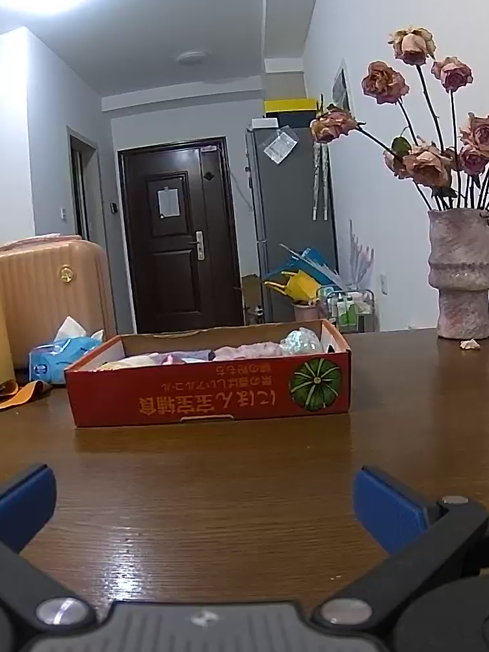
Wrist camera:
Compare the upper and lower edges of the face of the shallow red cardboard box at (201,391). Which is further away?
the lower edge
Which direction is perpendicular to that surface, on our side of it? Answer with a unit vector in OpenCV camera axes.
x=-0.04, y=0.20, z=-0.98
